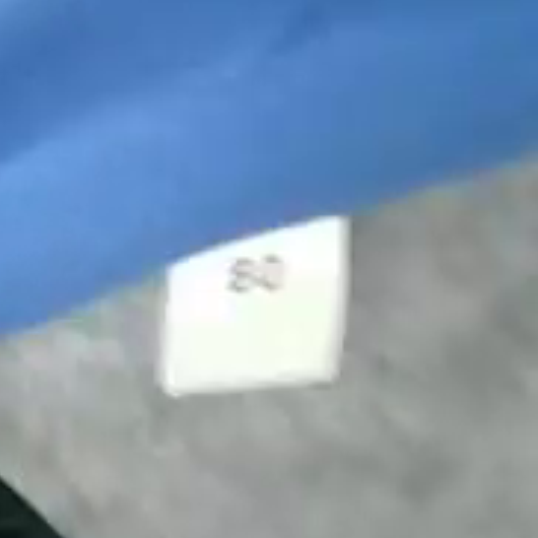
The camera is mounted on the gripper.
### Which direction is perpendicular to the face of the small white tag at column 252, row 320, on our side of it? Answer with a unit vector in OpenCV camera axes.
x=0.37, y=0.42, z=-0.83

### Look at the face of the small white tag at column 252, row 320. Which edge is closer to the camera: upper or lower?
Upper.

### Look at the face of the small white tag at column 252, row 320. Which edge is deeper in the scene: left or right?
Right.

